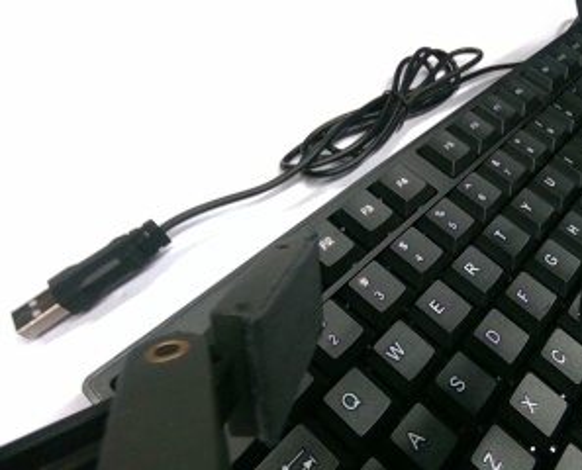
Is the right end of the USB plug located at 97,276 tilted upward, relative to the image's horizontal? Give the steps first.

Ends: right 163,231; left 16,329
Result: yes

